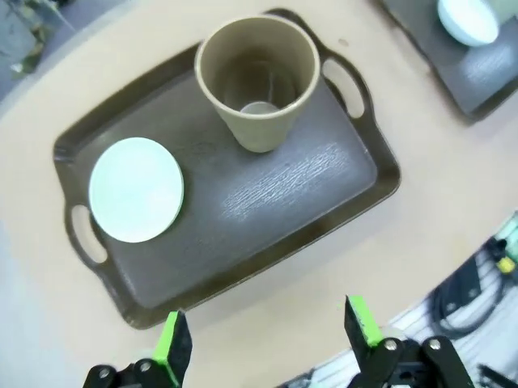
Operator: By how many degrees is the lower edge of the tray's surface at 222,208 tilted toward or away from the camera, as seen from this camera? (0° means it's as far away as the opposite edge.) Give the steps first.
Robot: Normal (right, down, forward): x=0.08, y=-0.06, z=-1.00
Result: 1 deg toward the camera.
